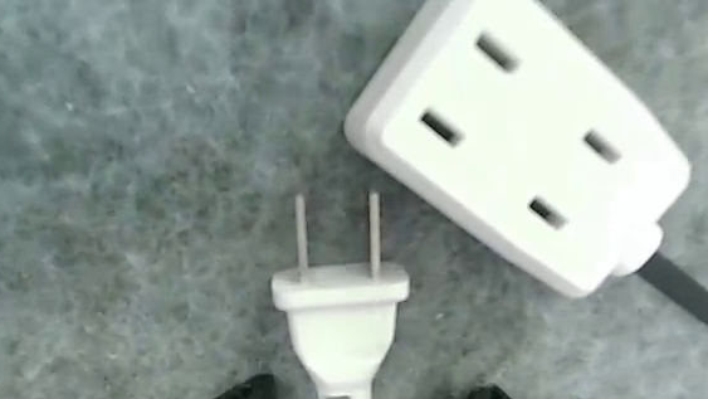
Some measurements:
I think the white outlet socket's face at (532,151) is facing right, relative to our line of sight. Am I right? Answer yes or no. Yes.
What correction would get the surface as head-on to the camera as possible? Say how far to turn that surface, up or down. Turn it 9 degrees up.
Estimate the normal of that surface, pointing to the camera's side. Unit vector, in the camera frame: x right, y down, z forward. x=0.17, y=0.20, z=-0.96
